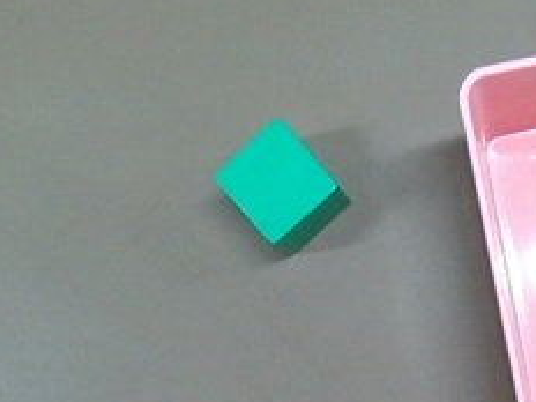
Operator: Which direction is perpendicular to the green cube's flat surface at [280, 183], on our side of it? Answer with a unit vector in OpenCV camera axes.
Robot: [-0.23, -0.16, -0.96]
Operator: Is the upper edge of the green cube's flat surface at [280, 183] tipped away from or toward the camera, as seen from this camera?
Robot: Away from the camera
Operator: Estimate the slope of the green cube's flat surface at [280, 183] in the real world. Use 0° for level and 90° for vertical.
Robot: 1°
